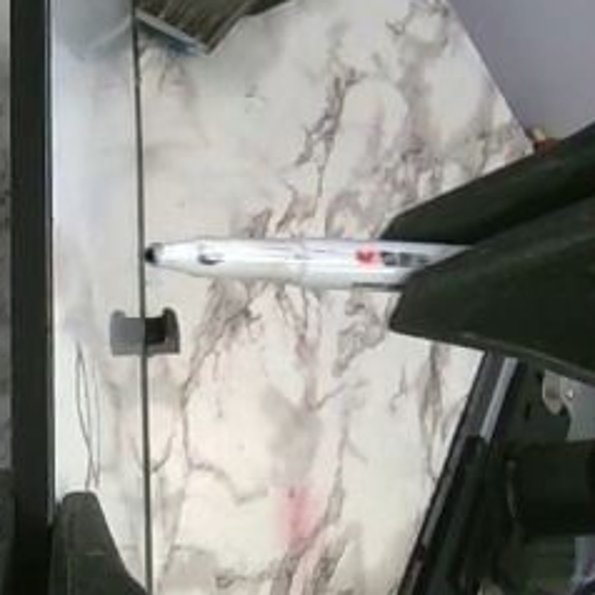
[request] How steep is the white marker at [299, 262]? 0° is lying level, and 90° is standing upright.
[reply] 33°.
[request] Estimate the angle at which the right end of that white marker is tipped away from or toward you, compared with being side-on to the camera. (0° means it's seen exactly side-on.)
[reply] 19° away from me.
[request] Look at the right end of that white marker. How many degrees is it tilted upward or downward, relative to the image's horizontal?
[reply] 2° downward.
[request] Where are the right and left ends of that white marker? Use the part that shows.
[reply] [462, 267] and [146, 256]
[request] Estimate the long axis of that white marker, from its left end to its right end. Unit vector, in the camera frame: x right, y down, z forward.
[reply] x=0.95, y=0.04, z=0.31
